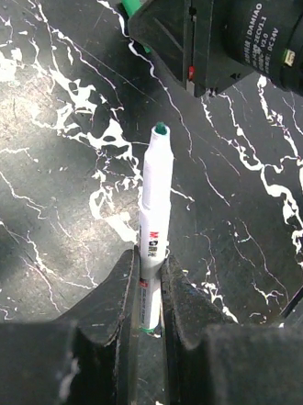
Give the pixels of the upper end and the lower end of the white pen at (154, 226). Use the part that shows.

(160, 122) and (148, 331)

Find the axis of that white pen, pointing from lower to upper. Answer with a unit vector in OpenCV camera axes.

x=0.04, y=-0.74, z=-0.67

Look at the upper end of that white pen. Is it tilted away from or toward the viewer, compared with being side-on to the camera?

toward

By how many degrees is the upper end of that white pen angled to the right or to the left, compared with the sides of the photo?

right by 3°

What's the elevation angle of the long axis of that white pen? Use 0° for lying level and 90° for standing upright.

37°

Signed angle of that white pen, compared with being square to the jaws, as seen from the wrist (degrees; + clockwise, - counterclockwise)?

3

